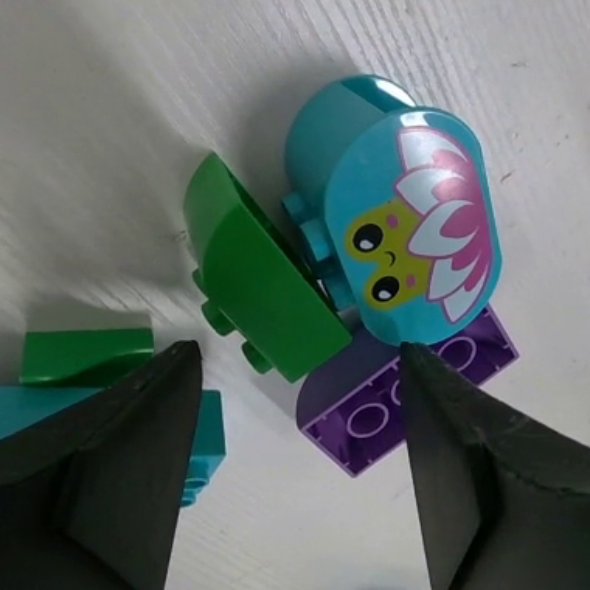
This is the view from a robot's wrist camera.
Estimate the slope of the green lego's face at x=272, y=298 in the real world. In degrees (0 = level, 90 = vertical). 9 degrees
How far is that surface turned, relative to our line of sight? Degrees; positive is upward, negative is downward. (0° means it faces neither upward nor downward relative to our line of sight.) -27
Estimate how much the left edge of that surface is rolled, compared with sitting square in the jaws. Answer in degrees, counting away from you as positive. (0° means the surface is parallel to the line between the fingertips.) -11
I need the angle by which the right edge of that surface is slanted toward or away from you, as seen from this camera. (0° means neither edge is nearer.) 8 degrees away
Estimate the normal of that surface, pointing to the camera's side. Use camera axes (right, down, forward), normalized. (0.15, 0.44, -0.89)
